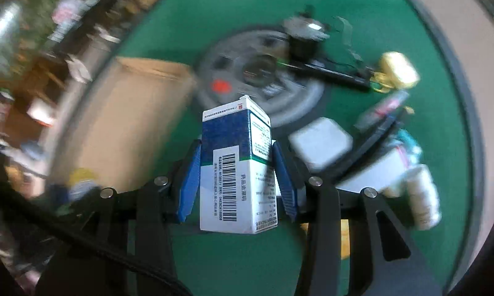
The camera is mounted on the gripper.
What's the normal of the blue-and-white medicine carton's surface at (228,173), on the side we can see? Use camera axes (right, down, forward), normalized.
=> (-0.43, -0.24, -0.87)
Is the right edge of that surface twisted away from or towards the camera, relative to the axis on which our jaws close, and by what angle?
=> Towards by 28°
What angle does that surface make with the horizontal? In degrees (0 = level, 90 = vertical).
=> 17°
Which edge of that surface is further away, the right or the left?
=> Left
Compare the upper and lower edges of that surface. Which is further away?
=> Upper
